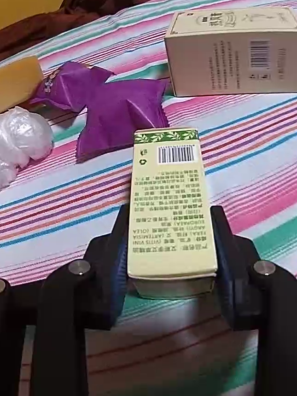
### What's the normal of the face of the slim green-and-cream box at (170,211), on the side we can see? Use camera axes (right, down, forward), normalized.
x=-0.11, y=-0.59, z=-0.80

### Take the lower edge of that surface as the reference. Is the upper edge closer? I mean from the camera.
no

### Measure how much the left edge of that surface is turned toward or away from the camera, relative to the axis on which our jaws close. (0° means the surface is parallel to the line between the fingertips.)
away from the camera by 3 deg

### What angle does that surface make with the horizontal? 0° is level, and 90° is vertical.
8 deg

